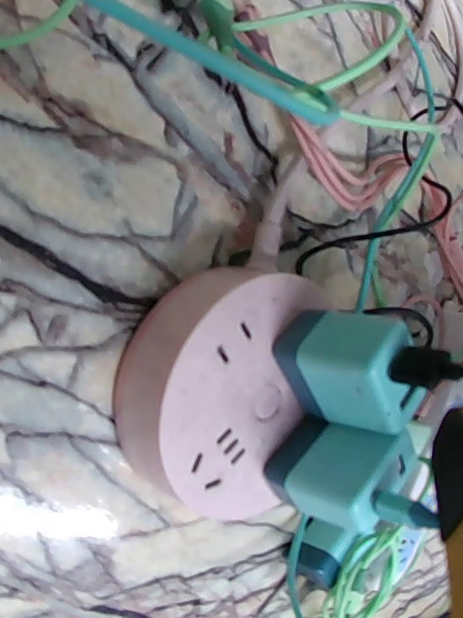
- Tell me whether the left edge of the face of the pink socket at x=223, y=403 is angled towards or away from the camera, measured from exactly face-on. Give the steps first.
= Normal (right, down, forward): [0.62, 0.14, -0.77]
Result: Towards the camera.
